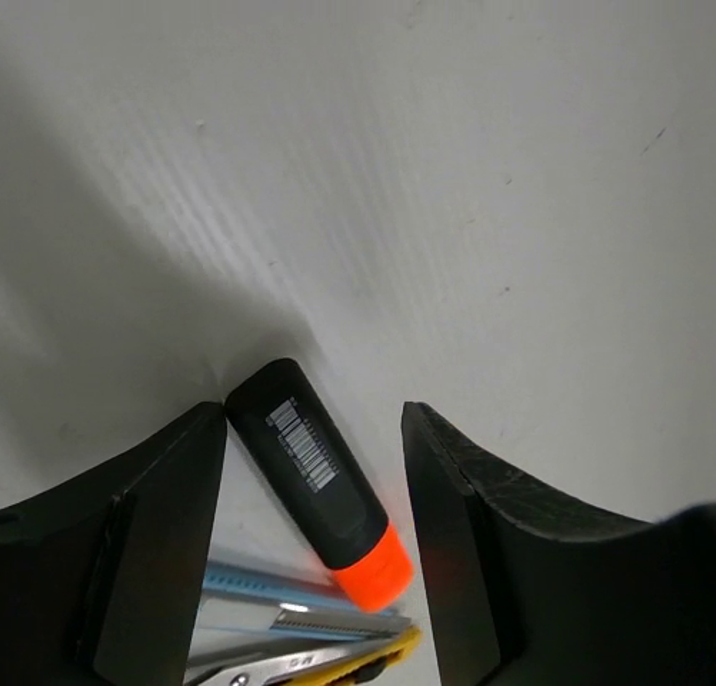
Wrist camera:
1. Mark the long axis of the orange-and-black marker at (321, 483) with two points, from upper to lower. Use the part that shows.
(256, 372) and (391, 603)
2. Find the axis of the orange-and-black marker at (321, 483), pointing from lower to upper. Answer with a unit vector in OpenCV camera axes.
[-0.39, -0.82, -0.42]
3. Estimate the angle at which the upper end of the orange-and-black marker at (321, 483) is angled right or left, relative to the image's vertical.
30° left
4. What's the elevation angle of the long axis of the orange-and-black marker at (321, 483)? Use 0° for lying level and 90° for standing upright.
10°
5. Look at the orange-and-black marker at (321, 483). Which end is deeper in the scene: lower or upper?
the lower end
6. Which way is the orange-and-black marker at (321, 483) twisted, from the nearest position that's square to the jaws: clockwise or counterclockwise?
counterclockwise
